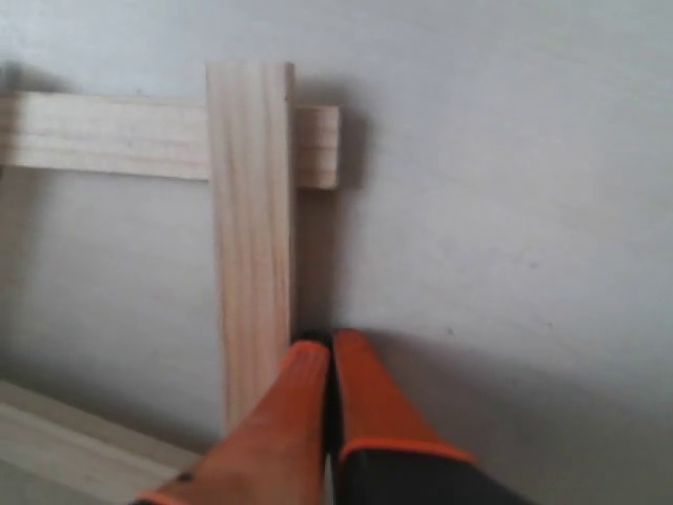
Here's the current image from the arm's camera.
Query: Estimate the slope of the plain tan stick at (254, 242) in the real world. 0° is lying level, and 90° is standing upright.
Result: 5 degrees
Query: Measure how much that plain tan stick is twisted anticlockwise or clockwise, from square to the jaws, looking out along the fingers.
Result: 1 degree clockwise
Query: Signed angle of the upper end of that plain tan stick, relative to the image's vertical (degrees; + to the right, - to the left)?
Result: 0
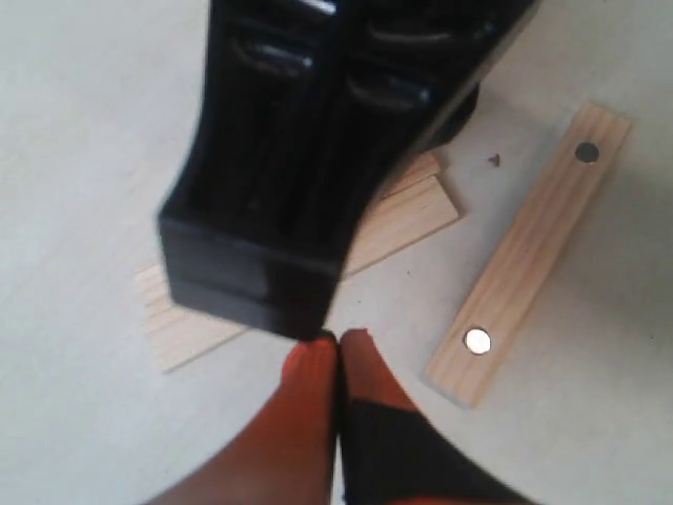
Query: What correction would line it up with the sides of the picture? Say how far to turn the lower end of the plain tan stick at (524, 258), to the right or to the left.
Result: turn it 30 degrees to the right
